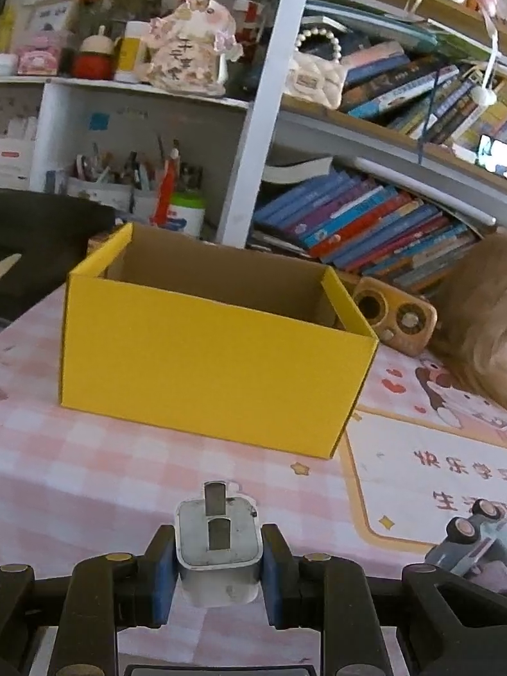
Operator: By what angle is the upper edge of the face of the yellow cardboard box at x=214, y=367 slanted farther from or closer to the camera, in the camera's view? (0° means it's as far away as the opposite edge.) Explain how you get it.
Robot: Normal (right, down, forward): (0.03, 0.41, -0.91)
Result: 28 degrees closer
